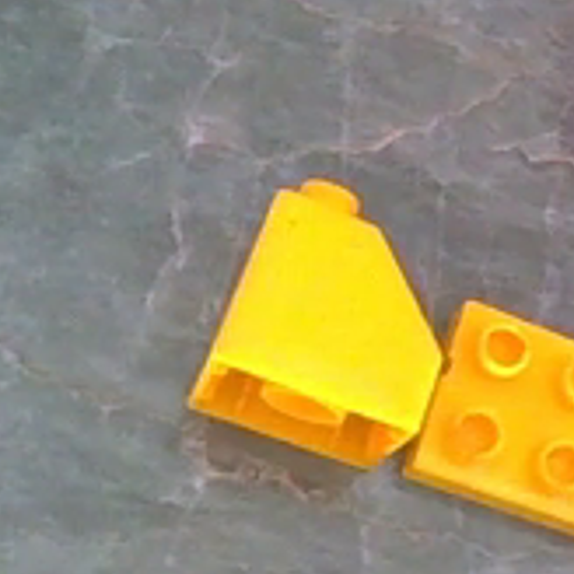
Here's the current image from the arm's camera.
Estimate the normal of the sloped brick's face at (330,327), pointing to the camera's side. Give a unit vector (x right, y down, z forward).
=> x=0.17, y=-0.29, z=-0.94
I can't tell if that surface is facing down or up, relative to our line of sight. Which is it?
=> Up.
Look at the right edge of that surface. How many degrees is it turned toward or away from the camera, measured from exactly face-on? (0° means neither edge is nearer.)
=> Away by 12°.
